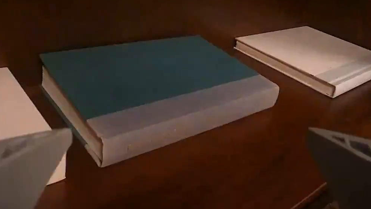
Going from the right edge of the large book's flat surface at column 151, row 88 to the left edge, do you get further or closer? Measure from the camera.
Closer.
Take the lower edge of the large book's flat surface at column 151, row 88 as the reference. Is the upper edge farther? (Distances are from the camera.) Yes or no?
Yes.
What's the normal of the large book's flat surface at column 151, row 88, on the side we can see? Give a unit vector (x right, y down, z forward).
[0.19, -0.83, -0.53]
